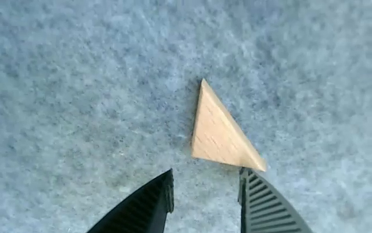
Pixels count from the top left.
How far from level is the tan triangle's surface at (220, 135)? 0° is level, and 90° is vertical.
3 deg

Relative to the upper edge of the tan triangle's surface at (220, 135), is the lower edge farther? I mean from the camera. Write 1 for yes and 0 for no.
1

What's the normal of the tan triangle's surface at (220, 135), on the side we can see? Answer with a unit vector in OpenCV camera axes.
x=-0.14, y=0.43, z=-0.89

